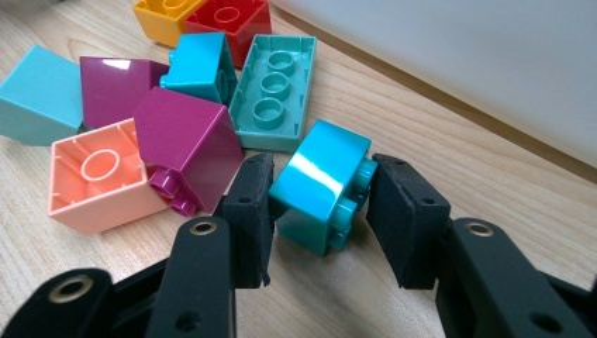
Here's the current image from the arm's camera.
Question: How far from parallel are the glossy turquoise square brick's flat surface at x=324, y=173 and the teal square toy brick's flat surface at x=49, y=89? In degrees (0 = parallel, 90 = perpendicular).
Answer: 43 degrees

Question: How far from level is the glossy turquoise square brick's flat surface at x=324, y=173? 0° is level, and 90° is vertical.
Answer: 1 degree

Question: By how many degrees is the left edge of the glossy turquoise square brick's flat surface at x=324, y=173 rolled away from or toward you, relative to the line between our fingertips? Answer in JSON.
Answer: {"direction": "away", "degrees": 5}

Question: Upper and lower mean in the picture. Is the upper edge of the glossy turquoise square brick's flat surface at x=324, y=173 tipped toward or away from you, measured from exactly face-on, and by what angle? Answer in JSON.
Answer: {"direction": "away", "degrees": 30}

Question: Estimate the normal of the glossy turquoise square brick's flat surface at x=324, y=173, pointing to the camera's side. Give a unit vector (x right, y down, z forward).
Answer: x=-0.07, y=-0.52, z=-0.85

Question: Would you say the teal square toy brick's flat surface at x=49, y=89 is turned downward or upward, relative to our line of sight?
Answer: Up

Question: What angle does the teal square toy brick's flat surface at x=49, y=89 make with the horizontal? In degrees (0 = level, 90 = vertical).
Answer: 42 degrees

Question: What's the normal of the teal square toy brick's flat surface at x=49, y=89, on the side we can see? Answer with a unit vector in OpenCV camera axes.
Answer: x=0.62, y=-0.32, z=-0.71

